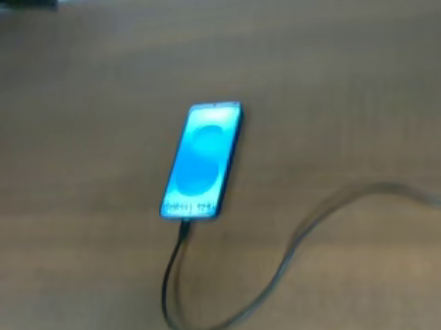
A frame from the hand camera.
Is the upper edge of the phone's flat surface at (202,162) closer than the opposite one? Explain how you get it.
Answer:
Normal (right, down, forward): x=-0.39, y=-0.54, z=-0.74
Result: no
